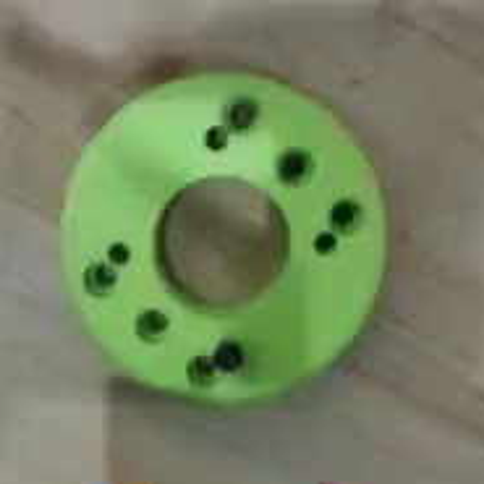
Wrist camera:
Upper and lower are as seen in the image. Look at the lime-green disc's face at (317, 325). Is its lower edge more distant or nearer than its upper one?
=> More distant.
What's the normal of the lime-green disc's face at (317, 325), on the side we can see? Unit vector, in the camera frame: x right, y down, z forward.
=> [0.02, 0.15, -0.99]
